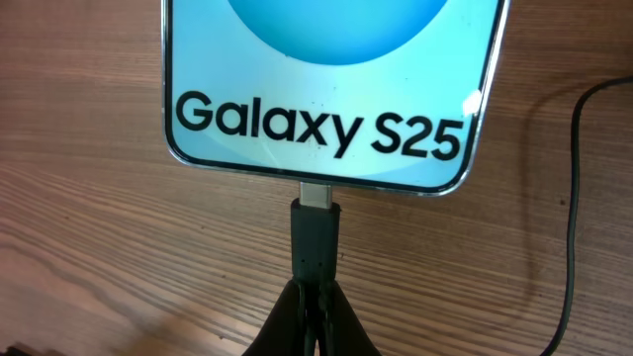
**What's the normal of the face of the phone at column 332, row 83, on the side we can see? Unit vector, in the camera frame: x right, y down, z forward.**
(-0.09, 0.22, -0.97)

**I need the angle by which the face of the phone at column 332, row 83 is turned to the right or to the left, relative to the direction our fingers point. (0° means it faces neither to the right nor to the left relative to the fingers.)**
5 degrees left

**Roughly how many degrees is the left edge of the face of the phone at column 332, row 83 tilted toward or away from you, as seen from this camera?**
2 degrees away

